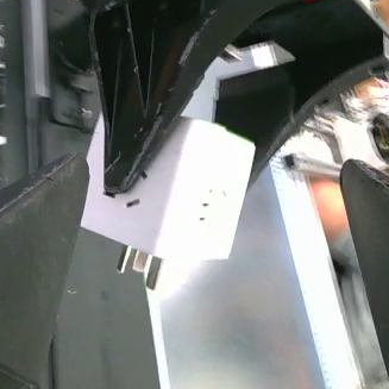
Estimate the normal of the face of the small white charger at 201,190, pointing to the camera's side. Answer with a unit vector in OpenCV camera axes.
(0.75, 0.23, -0.62)
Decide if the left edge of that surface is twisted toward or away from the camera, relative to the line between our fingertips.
toward the camera
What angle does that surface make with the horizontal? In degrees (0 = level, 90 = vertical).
30 degrees
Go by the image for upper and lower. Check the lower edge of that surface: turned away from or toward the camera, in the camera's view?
away from the camera
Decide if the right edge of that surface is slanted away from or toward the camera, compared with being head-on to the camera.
away from the camera
